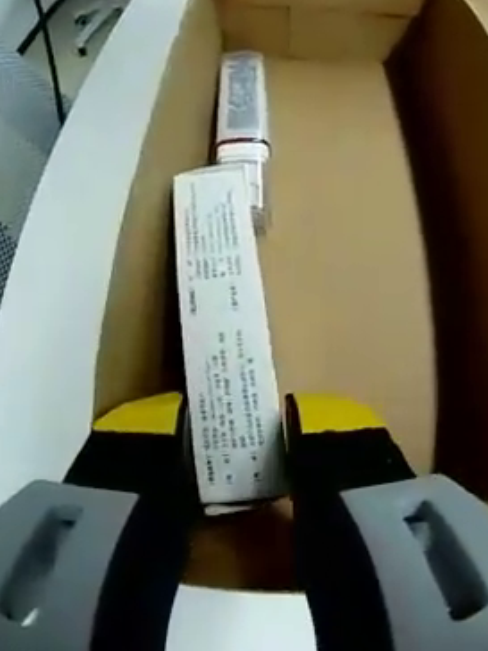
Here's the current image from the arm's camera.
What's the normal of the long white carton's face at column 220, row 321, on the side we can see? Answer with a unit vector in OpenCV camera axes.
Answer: [-0.06, -0.22, -0.97]
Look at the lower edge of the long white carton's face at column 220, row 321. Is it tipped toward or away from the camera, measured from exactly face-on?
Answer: toward
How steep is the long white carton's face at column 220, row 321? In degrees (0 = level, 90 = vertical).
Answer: 1°
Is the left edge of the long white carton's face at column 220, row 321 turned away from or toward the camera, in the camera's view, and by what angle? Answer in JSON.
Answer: {"direction": "away", "degrees": 7}
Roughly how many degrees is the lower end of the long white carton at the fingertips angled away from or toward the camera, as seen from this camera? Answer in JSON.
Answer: {"direction": "toward", "degrees": 15}
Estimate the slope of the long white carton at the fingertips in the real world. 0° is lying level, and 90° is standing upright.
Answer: 0°
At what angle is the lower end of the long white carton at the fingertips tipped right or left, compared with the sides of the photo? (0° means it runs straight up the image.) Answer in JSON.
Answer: {"direction": "right", "degrees": 6}
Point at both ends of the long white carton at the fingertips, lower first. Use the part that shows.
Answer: column 244, row 502 and column 207, row 168
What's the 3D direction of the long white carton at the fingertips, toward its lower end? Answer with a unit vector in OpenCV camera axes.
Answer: [0.12, 0.97, -0.23]
